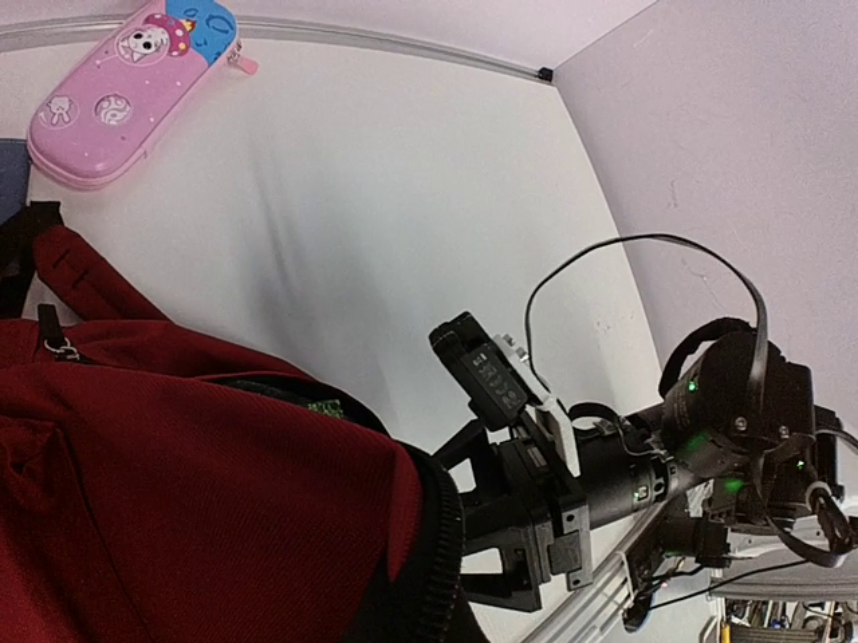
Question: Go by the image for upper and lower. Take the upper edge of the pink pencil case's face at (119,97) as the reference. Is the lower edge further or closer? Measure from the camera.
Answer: Closer.

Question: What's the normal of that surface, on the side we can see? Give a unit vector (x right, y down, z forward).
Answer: [0.59, -0.17, -0.79]

